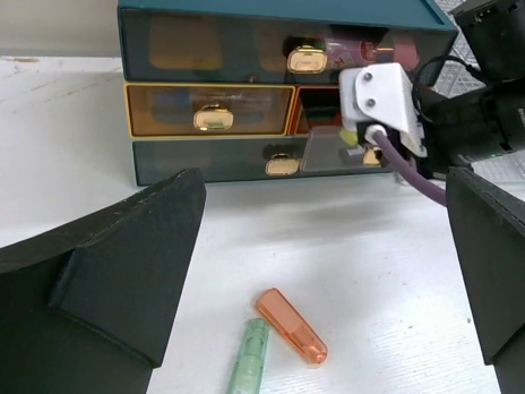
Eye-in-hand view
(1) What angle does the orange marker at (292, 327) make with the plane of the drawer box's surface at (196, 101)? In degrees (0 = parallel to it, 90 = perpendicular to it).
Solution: 56°
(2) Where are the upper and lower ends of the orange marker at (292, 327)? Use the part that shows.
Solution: (262, 294) and (323, 360)
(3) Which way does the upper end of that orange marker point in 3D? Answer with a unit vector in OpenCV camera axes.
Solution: [-0.67, -0.66, 0.35]
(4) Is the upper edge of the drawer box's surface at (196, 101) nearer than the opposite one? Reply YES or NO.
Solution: YES
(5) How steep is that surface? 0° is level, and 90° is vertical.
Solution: 89°
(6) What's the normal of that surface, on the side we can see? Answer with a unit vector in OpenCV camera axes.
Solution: [0.16, 0.77, -0.62]
